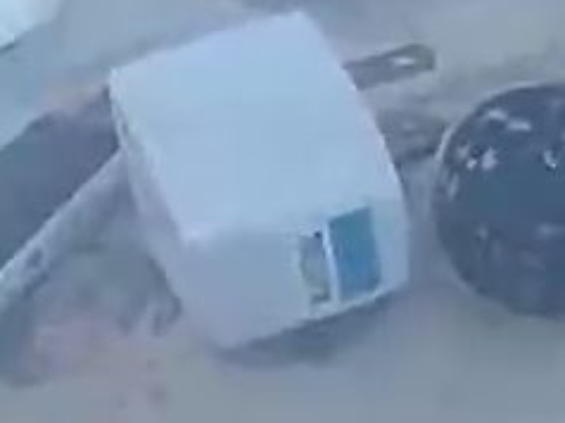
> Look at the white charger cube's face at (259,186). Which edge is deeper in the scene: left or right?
The left edge.
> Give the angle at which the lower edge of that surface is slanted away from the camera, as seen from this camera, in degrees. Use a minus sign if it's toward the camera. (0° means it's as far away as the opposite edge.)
35
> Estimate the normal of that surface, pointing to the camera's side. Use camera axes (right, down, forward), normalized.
(-0.21, 0.57, -0.79)
